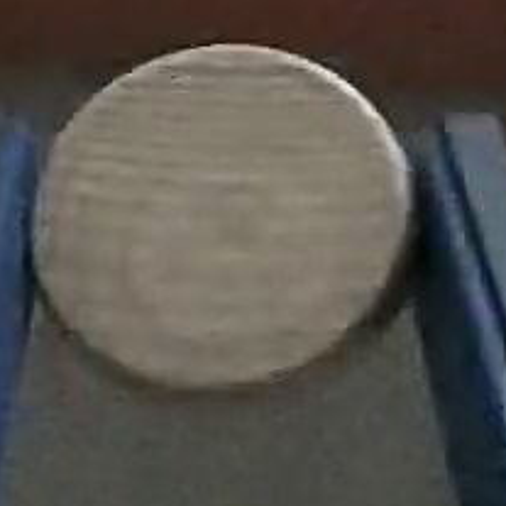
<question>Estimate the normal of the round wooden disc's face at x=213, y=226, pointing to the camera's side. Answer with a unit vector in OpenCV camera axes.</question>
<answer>(-0.10, -0.29, -0.95)</answer>
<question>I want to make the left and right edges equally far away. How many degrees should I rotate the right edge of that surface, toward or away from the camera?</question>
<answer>Turn it away from the camera by 7 degrees</answer>
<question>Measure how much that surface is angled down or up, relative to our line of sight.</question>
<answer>Up by 18 degrees</answer>
